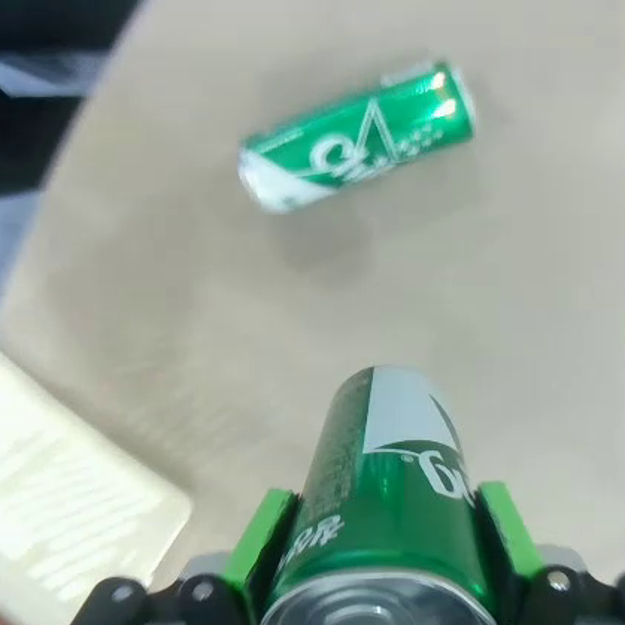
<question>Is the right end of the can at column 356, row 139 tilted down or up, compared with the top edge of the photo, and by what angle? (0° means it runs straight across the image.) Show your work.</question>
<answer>Ends: right column 467, row 92; left column 247, row 192
Result: 24 degrees up.</answer>
